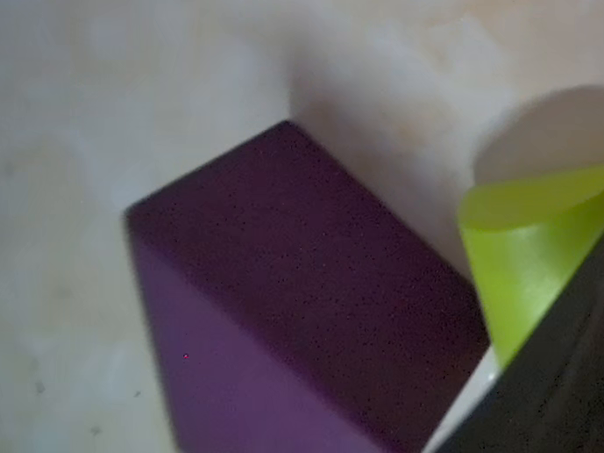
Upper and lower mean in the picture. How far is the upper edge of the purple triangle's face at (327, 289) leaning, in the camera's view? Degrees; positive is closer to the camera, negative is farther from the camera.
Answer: -30
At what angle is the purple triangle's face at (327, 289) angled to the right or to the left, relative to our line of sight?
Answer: to the right by 18°
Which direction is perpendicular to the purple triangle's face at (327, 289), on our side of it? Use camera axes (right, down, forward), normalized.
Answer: x=0.27, y=-0.52, z=-0.81
